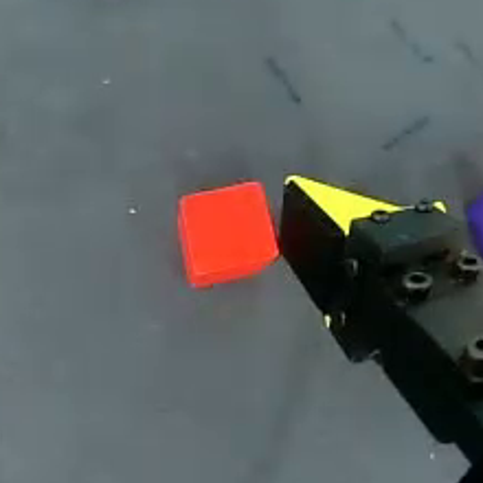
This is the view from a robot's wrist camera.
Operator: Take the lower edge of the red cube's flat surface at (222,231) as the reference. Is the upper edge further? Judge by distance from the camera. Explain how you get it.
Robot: Normal (right, down, forward): x=0.16, y=-0.23, z=-0.96
Result: Yes.
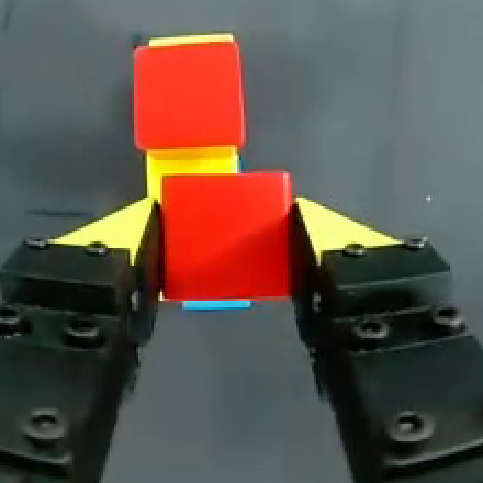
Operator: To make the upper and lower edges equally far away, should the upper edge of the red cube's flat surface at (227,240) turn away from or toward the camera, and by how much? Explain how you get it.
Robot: Normal (right, down, forward): x=0.04, y=-0.04, z=-1.00
Result: Turn it 3 degrees toward the camera.
